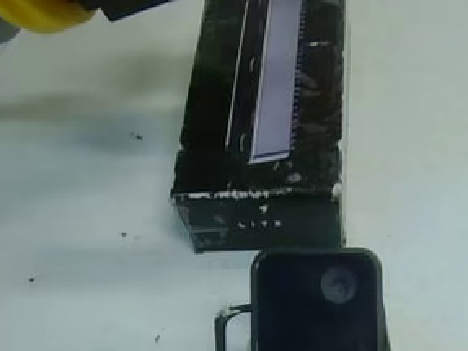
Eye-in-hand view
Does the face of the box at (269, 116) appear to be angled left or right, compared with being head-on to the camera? Left.
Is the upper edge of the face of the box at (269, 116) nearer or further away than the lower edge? Further away.
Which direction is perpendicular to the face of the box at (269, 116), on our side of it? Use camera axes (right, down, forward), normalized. x=-0.23, y=-0.73, z=-0.65
